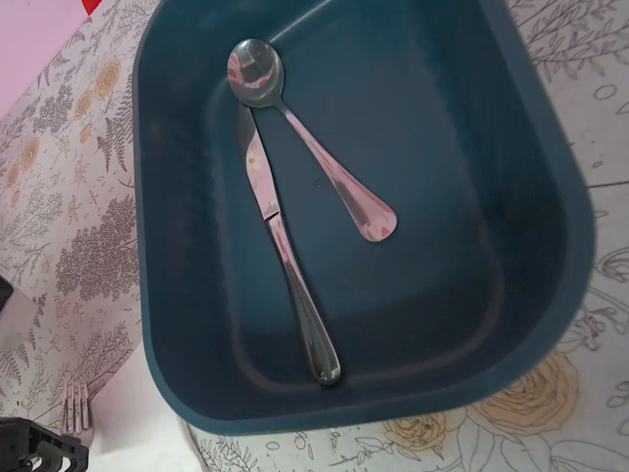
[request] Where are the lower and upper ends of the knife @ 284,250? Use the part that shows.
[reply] 329,385 and 237,106
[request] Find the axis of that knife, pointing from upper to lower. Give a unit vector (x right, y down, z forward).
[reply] x=0.34, y=0.81, z=-0.47
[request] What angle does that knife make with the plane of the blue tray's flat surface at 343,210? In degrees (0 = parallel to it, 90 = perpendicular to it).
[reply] 0°
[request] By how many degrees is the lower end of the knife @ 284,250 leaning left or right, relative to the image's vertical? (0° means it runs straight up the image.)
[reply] right by 18°
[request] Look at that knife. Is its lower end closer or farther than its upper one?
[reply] closer
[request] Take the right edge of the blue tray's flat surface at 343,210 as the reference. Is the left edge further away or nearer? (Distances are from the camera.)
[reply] further away
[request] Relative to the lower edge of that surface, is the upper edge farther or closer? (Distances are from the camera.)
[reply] farther
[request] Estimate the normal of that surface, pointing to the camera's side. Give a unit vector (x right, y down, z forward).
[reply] x=-0.35, y=-0.35, z=-0.87
